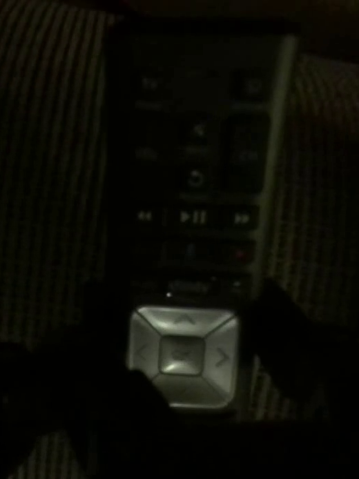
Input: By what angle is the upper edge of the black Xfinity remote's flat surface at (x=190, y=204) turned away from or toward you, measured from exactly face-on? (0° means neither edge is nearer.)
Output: 8° toward
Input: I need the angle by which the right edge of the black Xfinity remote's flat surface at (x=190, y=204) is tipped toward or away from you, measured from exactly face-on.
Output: 7° away
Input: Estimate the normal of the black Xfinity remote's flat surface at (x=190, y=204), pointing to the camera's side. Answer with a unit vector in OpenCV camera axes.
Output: (0.09, 0.20, -0.98)
